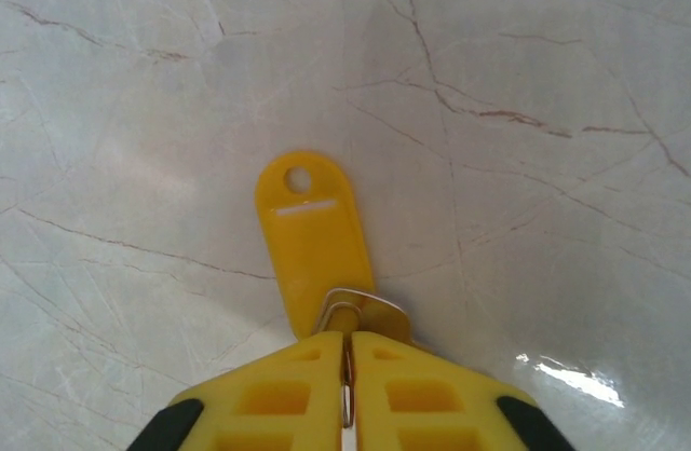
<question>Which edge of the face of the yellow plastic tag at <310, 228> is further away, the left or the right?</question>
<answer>Left.</answer>
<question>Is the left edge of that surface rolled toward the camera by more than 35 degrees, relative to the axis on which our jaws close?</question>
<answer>Nope.</answer>
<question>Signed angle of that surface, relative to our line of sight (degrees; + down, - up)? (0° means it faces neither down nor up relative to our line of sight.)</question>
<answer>17</answer>
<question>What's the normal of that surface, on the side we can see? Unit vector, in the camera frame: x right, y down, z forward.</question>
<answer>x=-0.27, y=0.27, z=-0.92</answer>
